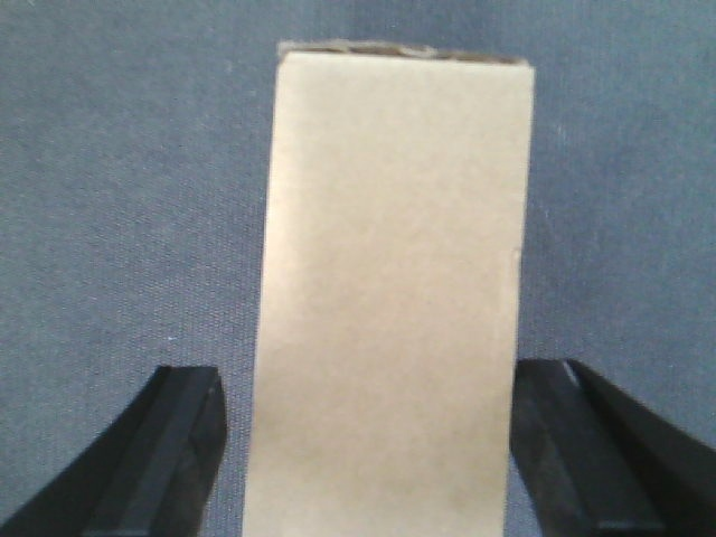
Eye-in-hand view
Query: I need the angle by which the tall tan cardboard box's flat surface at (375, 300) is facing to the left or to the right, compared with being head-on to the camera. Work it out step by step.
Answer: Normal (right, down, forward): (0.01, -0.17, -0.99)
Result: 2° right.
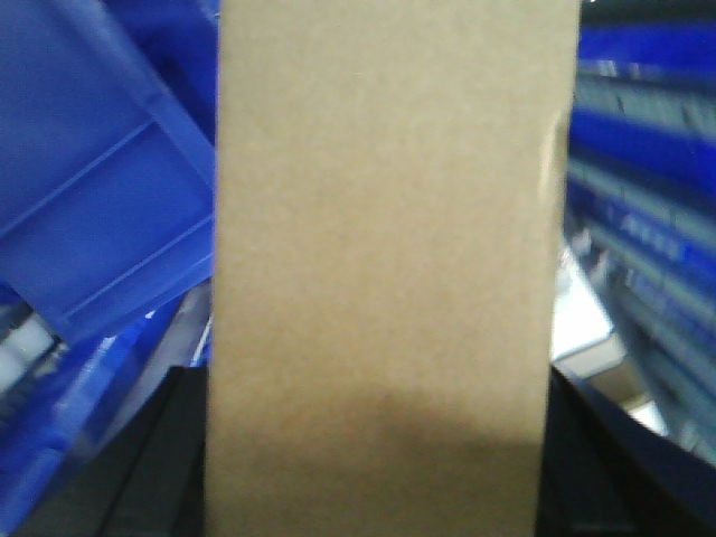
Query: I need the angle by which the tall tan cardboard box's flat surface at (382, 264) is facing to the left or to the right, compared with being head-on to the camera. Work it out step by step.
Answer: Normal (right, down, forward): (-0.07, 0.12, -0.99)
Result: 1° left.
